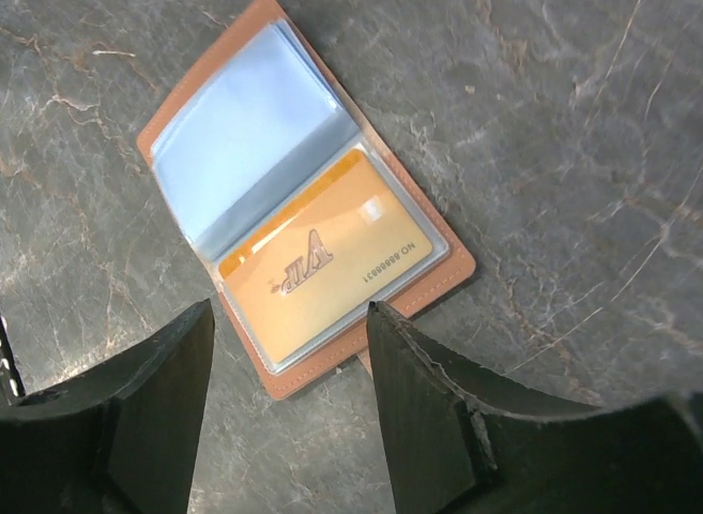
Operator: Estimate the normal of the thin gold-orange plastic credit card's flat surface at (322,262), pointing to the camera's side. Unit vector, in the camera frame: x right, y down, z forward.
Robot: x=-0.30, y=-0.05, z=-0.95
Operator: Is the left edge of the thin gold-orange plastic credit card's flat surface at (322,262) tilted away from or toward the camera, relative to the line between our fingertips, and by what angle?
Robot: away by 24 degrees
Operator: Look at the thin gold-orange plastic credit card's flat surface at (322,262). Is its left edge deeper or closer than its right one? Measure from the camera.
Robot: deeper
